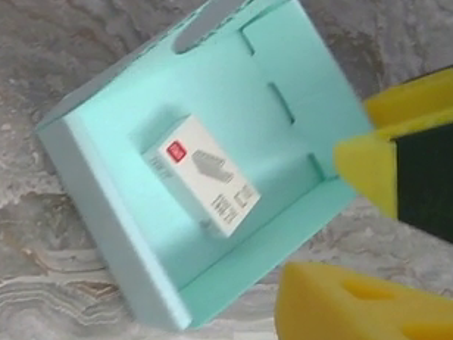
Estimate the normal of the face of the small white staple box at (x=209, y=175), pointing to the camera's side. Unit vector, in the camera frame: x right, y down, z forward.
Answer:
[0.58, -0.16, -0.80]
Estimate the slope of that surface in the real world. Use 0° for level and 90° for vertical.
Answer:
3 degrees
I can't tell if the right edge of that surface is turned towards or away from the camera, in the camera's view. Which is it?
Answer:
away
